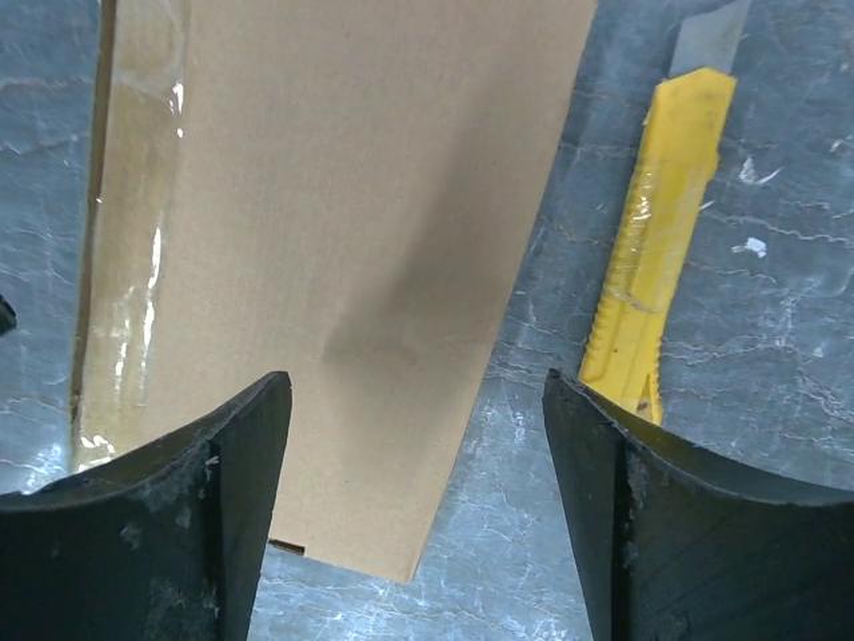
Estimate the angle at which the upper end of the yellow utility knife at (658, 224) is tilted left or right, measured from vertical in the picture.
16 degrees right
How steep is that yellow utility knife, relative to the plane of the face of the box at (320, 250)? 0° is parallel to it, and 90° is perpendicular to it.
1 degree
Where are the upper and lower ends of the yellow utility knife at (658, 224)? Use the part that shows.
(720, 0) and (606, 409)
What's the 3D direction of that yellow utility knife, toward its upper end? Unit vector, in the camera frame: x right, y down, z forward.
[0.16, -0.95, -0.28]
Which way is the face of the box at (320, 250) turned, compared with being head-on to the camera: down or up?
down
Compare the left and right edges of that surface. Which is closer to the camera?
right
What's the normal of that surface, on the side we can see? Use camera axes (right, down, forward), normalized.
[-0.08, 0.29, -0.95]
